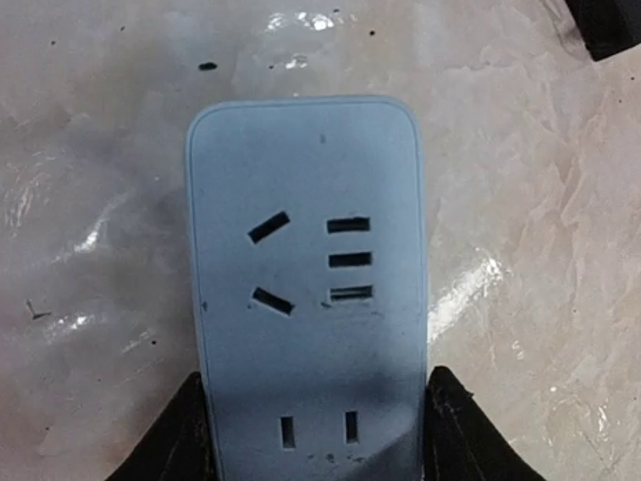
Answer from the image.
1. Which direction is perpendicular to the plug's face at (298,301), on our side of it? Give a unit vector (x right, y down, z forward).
x=0.10, y=0.09, z=-0.99
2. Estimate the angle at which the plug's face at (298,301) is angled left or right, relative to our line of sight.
right by 3 degrees
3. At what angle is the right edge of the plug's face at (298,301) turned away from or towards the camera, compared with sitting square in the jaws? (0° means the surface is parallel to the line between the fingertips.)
away from the camera by 5 degrees
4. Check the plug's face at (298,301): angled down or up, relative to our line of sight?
down
